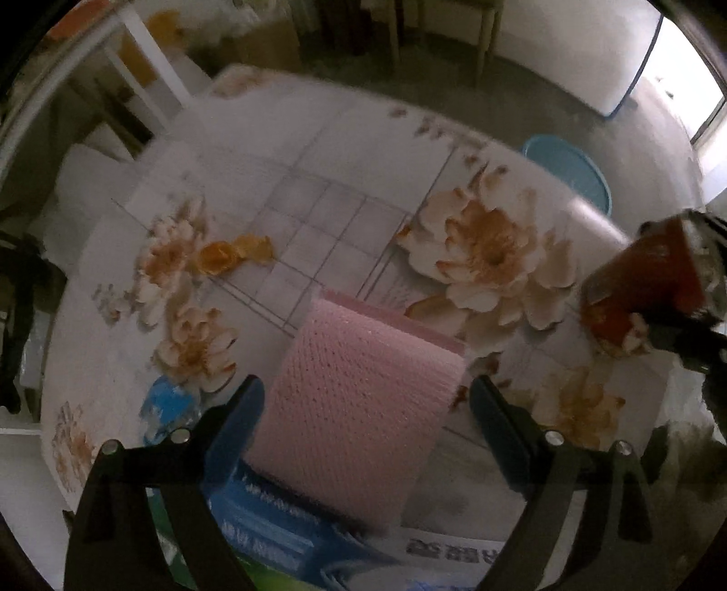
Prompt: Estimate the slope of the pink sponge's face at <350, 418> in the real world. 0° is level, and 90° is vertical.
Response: 1°

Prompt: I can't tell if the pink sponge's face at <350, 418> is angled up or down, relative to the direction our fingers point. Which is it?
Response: up

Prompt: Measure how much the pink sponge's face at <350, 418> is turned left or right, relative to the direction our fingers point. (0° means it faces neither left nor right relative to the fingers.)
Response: left by 8°

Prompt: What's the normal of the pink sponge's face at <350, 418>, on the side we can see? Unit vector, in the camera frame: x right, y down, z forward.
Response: x=-0.11, y=-0.23, z=-0.97

